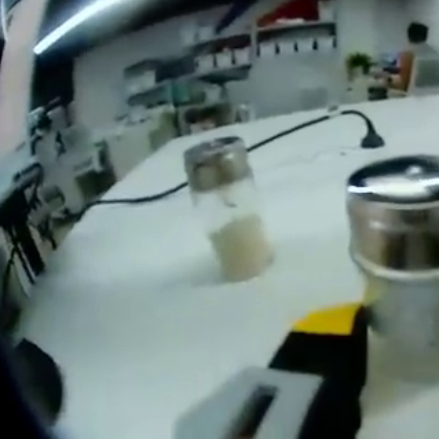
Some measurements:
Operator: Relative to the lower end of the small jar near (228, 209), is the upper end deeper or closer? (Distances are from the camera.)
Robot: Closer.
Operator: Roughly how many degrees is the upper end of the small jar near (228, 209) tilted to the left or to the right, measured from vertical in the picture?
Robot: 19 deg left.
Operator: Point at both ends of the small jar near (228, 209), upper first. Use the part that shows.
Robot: (208, 140) and (255, 276)
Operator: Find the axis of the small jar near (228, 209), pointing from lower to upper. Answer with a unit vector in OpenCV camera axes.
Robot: x=-0.34, y=-0.87, z=-0.35
